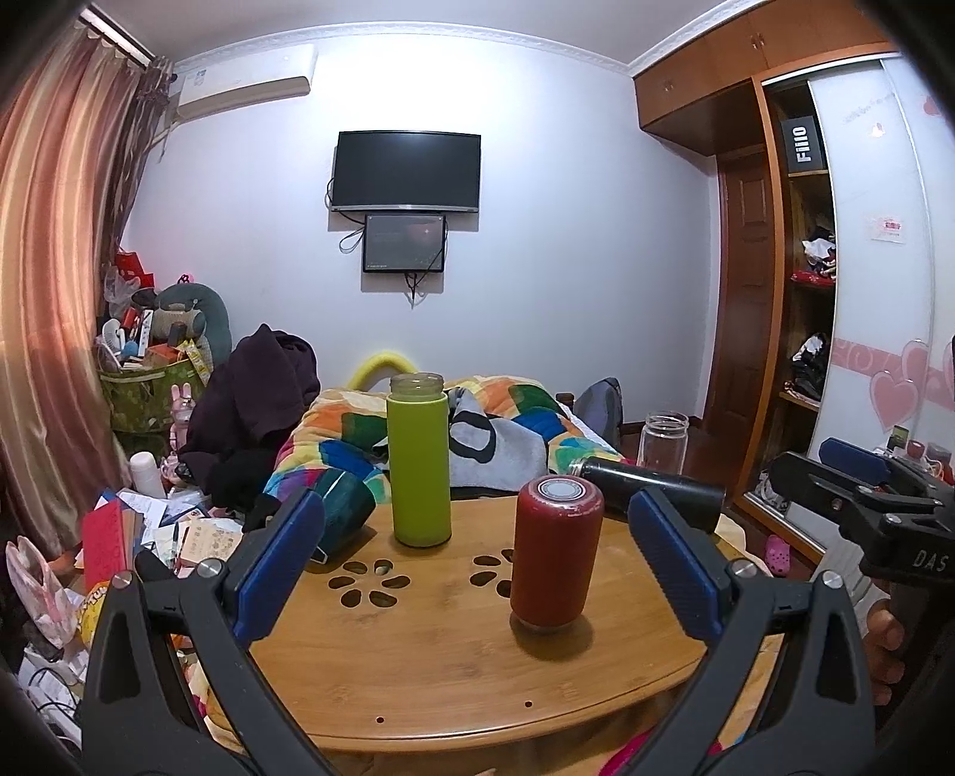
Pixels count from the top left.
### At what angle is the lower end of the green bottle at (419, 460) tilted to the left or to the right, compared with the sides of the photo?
1 degree right

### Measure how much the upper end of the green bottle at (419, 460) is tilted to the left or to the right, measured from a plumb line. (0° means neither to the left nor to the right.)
0 degrees

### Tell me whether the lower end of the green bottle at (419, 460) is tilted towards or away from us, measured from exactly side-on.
away

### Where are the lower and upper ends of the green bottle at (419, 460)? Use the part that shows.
(422, 547) and (418, 373)

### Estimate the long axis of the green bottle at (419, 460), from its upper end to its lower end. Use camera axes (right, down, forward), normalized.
x=-0.03, y=0.98, z=0.19

